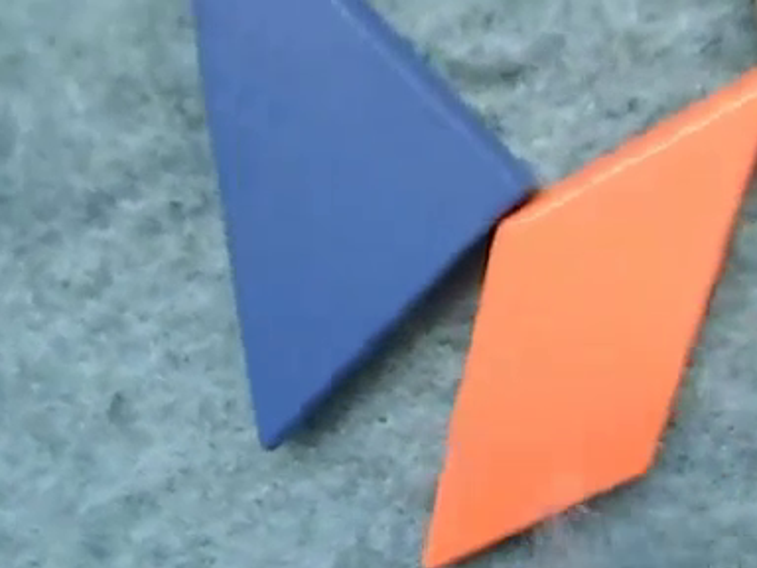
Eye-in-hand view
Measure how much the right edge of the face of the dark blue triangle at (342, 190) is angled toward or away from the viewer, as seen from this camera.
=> Toward by 16 degrees.
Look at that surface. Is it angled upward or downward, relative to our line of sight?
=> Down.
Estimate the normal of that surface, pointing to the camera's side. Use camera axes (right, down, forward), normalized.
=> [-0.24, 0.26, -0.93]
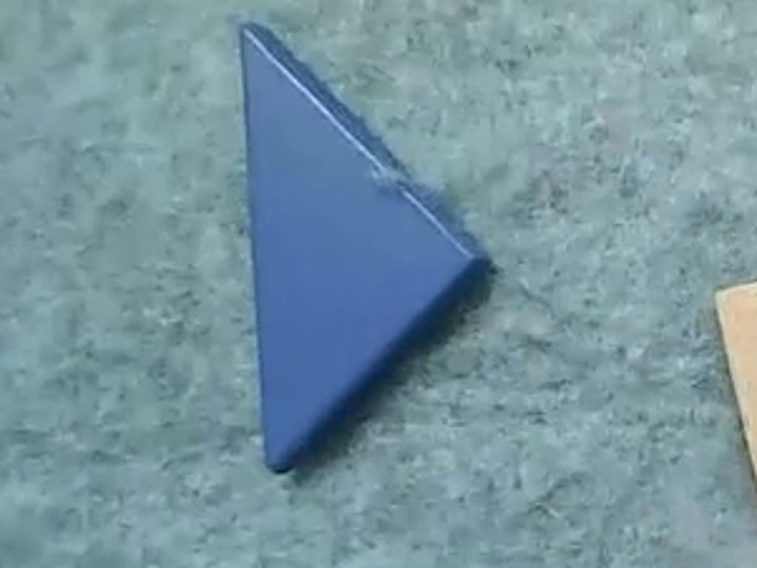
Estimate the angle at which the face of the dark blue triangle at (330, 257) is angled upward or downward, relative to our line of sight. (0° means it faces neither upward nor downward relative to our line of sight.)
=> Up by 4 degrees.
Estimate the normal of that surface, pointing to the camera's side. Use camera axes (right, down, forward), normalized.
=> [-0.36, -0.05, -0.93]
